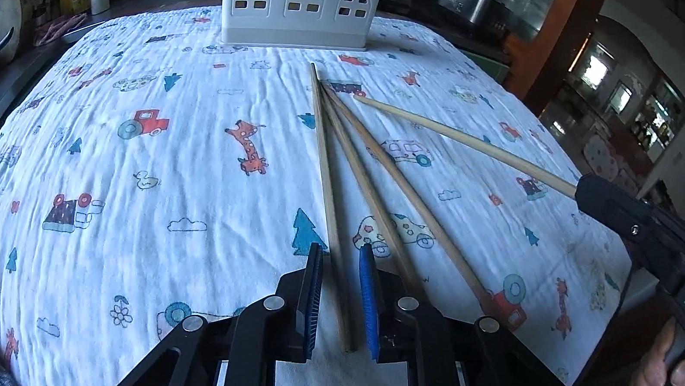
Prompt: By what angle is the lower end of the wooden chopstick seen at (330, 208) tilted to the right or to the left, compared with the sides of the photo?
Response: 7 degrees right

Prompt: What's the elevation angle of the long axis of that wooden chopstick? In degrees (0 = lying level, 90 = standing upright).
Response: 2 degrees

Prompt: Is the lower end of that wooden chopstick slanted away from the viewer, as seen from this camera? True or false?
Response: False

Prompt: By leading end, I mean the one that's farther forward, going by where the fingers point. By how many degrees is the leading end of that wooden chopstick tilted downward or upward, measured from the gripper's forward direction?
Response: 37 degrees up

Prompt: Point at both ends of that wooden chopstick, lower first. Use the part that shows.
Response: (349, 352) and (313, 63)

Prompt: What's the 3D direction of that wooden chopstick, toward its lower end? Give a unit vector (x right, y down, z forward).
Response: (0.13, 0.81, -0.57)

